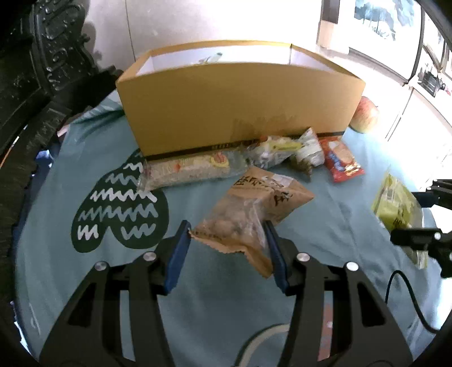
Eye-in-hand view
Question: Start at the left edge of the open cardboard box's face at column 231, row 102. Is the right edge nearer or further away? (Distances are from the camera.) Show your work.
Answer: Normal (right, down, forward): (0.21, 0.80, -0.57)
Result: Further away.

